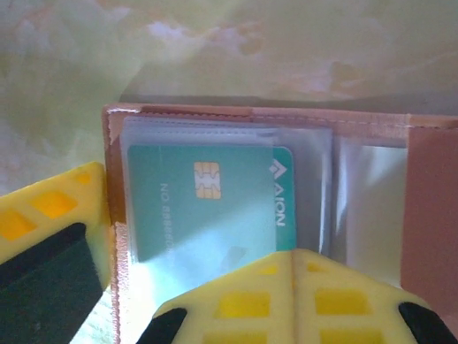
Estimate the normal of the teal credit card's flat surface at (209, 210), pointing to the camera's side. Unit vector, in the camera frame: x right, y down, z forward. x=-0.39, y=0.27, z=-0.88
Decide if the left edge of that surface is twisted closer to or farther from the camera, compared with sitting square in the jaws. farther
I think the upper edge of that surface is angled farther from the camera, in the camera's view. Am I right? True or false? false
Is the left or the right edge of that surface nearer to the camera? right
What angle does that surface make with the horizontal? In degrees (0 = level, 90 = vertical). 7 degrees
